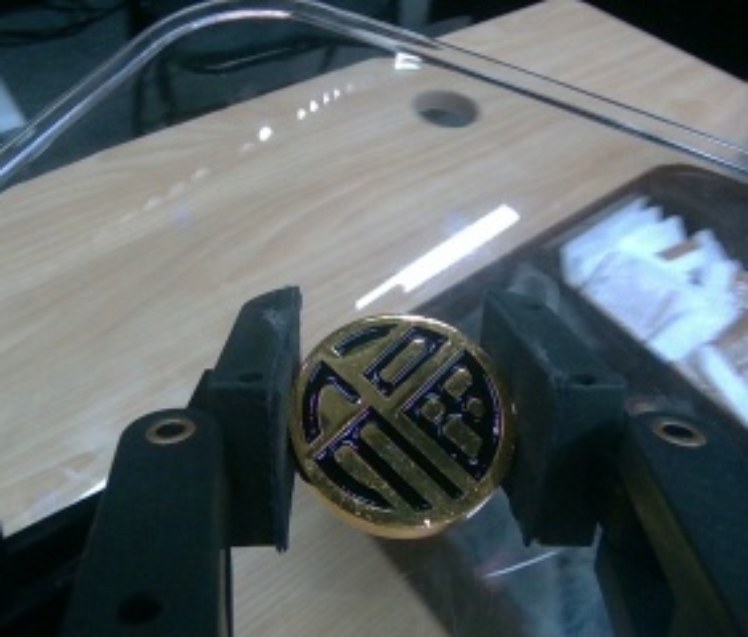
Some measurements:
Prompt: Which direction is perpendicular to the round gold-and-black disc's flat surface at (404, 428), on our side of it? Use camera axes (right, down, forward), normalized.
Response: x=0.03, y=-0.43, z=-0.90

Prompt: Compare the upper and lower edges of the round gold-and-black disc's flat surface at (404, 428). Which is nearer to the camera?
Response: lower

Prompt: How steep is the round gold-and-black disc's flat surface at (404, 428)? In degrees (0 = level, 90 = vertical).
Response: 13°

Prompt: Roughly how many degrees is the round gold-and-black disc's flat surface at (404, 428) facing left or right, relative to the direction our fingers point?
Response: 2° left

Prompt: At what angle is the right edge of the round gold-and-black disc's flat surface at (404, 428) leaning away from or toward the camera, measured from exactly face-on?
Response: 5° away

